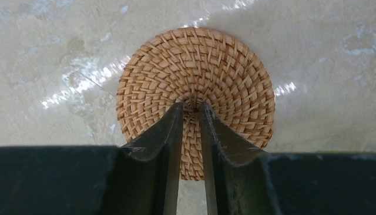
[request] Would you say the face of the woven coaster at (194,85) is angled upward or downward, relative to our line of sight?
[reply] Downward.
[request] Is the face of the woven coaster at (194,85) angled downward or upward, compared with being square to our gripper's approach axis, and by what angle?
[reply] Upward by 42°.
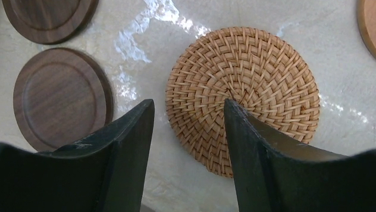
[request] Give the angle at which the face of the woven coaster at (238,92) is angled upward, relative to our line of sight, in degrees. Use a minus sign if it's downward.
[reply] -6
